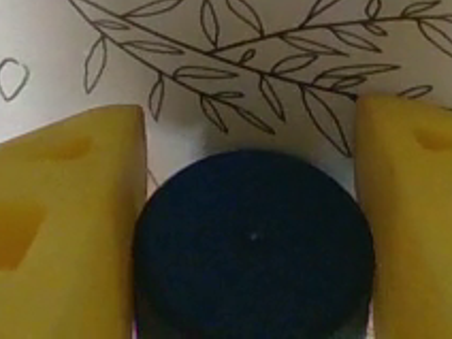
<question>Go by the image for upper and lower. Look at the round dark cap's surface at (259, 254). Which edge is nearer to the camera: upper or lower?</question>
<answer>The lower edge.</answer>
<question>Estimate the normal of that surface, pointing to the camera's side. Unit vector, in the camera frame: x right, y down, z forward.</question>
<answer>x=-0.02, y=-0.51, z=-0.86</answer>
